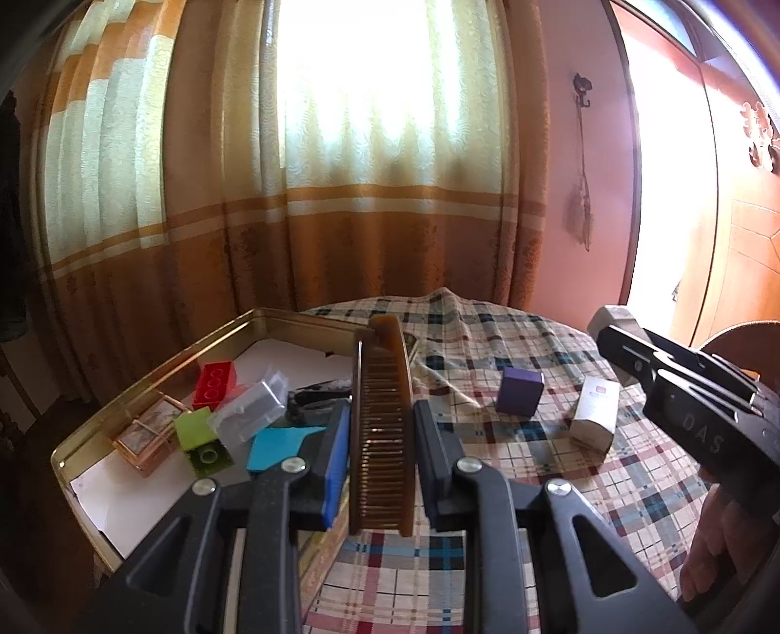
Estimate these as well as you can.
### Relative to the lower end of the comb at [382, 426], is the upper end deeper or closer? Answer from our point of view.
Deeper.

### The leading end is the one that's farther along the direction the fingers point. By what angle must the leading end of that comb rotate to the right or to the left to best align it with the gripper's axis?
0 degrees.

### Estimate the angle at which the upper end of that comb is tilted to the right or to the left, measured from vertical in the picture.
0 degrees.

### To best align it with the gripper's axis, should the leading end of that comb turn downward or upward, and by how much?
Turn it 35 degrees down.

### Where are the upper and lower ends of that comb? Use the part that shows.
[381, 315] and [383, 536]

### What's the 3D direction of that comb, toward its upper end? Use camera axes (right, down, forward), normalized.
x=-0.02, y=-0.74, z=0.68

